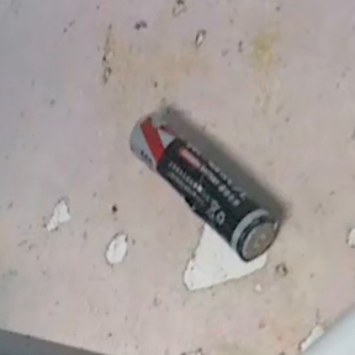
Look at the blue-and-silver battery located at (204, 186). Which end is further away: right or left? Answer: The left end
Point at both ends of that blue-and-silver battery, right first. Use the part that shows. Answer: (269, 246) and (137, 125)
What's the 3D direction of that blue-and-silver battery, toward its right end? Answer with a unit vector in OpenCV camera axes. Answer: x=0.60, y=0.51, z=-0.62
